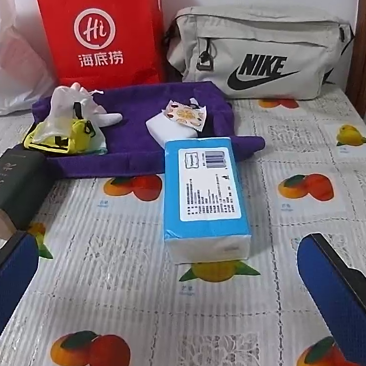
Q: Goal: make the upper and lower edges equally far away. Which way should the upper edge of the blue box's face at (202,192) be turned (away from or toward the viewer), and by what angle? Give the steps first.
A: Normal (right, down, forward): (-0.05, -0.68, -0.73)
Result: Turn it 41 degrees toward the viewer.
